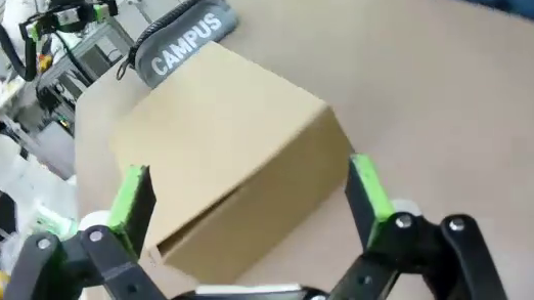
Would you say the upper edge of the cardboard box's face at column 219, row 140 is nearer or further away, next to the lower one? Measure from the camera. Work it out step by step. Normal (right, down, forward): [-0.47, -0.58, -0.66]
Result: further away
